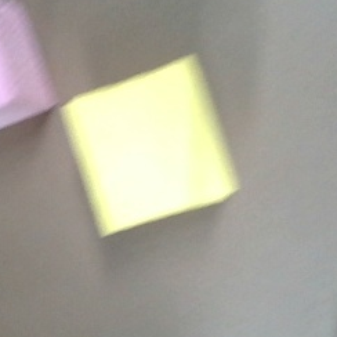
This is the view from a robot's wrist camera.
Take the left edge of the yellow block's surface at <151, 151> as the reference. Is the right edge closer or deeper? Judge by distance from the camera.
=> Closer.
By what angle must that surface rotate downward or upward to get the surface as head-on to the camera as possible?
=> Turn it 2 degrees up.
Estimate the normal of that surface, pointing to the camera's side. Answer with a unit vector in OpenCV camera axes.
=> [-0.12, 0.07, -0.99]
